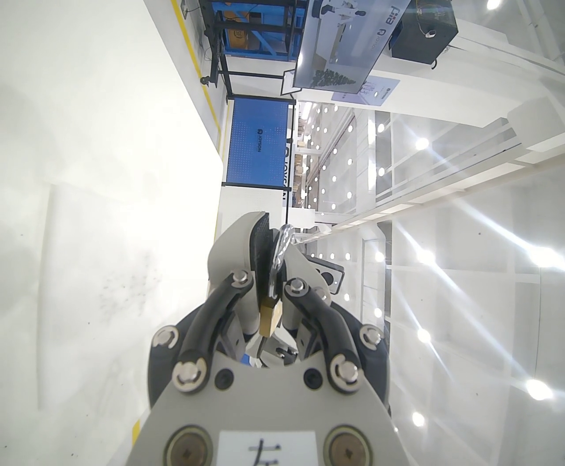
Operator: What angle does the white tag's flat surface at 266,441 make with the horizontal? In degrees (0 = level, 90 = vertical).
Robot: 83 degrees
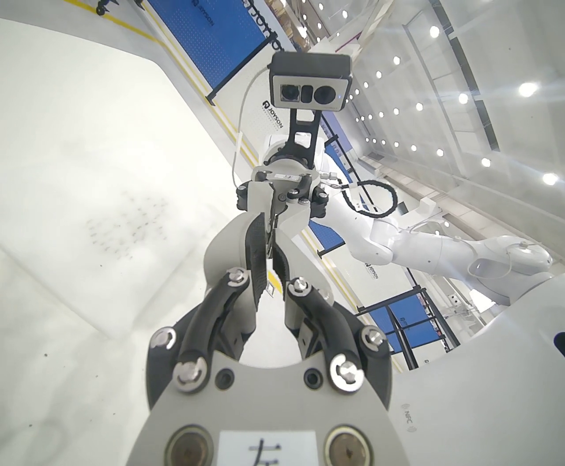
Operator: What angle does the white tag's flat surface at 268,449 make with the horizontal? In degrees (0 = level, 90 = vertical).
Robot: 56 degrees
